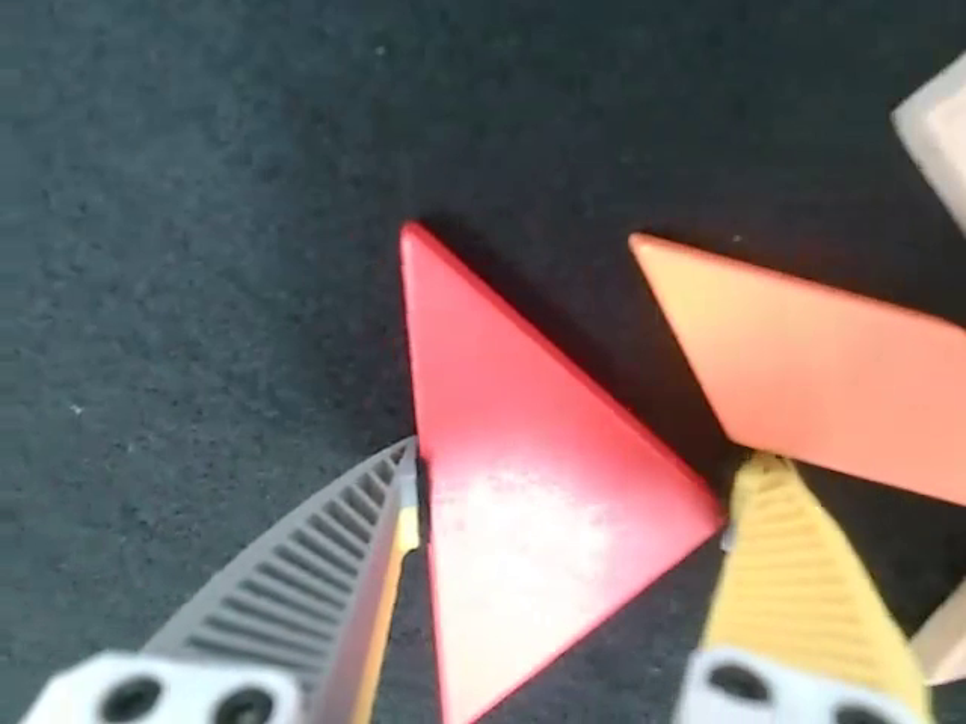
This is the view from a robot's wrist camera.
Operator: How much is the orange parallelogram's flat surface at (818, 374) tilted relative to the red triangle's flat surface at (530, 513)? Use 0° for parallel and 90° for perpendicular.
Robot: 9 deg
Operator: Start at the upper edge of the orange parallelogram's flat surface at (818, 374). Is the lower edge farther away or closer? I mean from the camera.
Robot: farther away
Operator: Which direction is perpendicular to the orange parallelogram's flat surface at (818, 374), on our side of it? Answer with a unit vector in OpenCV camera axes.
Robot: (-0.18, 0.48, -0.86)
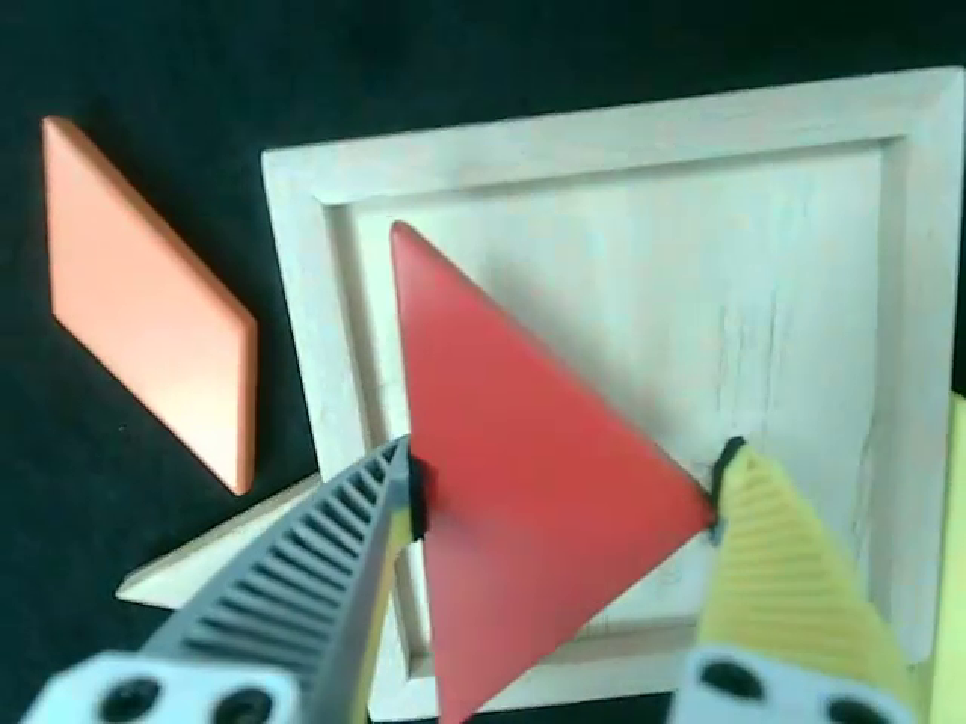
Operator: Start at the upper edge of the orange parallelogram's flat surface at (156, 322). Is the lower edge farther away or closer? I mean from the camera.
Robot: farther away
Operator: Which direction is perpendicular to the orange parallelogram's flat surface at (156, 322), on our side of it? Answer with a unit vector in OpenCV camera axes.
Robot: (-0.02, 0.29, -0.96)
